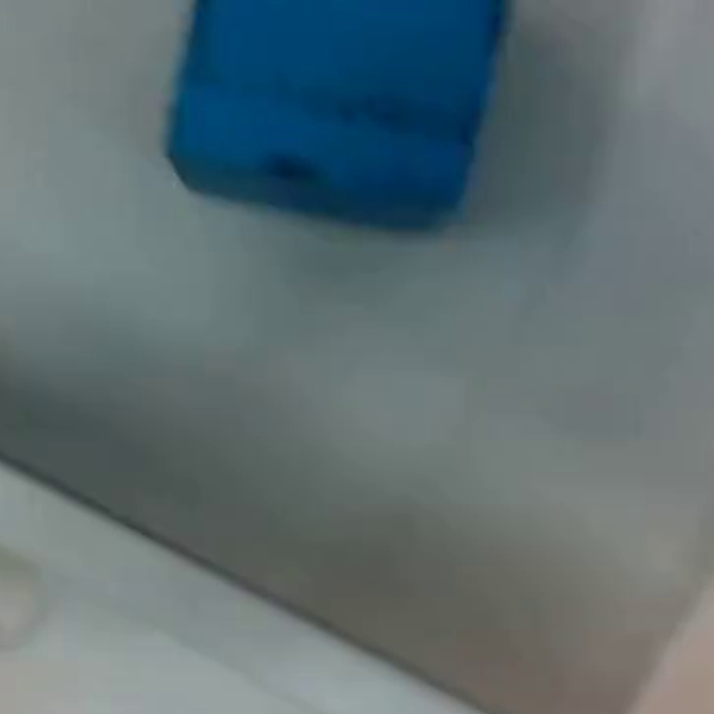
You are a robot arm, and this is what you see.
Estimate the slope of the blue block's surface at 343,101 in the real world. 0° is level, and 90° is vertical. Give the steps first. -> Normal (right, down, forward): (0.07, -0.03, -1.00)
Up: (0.12, -0.13, -0.98)
Result: 7°
